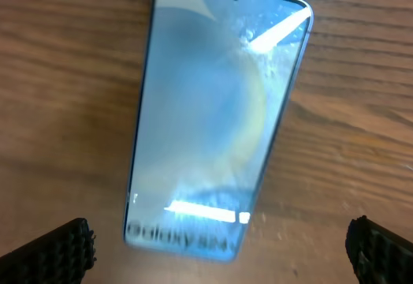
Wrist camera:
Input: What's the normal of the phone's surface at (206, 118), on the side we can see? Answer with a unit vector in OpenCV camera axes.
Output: [0.00, 0.33, -0.94]
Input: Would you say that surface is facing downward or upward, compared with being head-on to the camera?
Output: down
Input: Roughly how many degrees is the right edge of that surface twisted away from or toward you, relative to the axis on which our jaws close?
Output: 2 degrees away
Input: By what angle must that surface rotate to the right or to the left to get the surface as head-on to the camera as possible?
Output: 0 degrees
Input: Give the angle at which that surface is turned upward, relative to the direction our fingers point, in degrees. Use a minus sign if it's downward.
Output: 7
